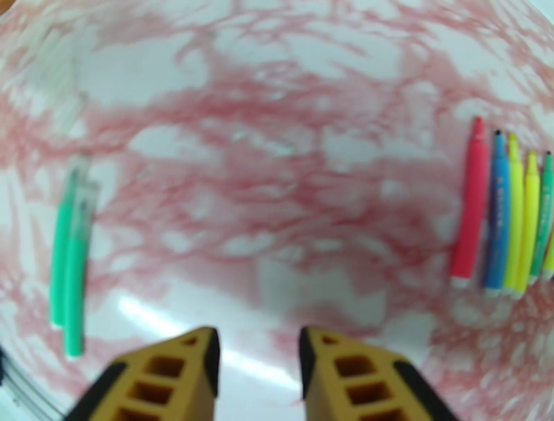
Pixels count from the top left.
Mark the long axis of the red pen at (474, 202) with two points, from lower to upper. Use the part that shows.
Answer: (457, 287) and (478, 117)
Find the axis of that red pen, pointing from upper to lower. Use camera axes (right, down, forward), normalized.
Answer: [-0.26, 0.96, -0.06]
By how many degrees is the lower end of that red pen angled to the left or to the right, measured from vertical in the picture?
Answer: 7° left
